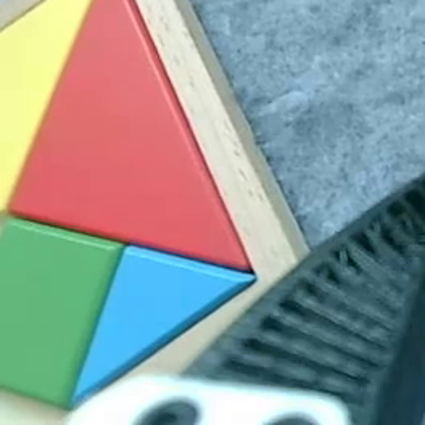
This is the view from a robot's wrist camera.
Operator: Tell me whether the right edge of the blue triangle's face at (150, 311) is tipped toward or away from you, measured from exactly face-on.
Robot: Toward
